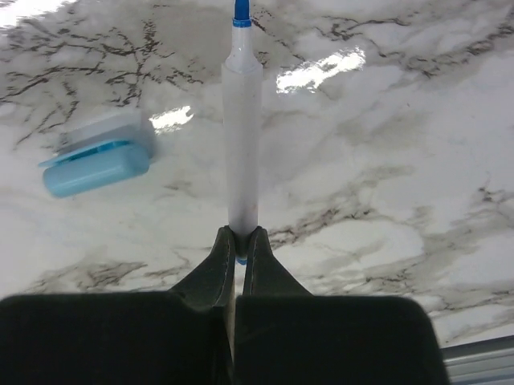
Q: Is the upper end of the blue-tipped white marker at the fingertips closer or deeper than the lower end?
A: closer
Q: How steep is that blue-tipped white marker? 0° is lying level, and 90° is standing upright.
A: 0°
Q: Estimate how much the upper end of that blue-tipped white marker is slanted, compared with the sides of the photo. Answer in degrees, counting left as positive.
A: 1
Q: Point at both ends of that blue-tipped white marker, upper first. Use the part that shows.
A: column 240, row 0 and column 244, row 242
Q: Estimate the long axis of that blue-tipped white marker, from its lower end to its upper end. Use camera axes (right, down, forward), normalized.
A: x=0.01, y=-0.79, z=-0.62
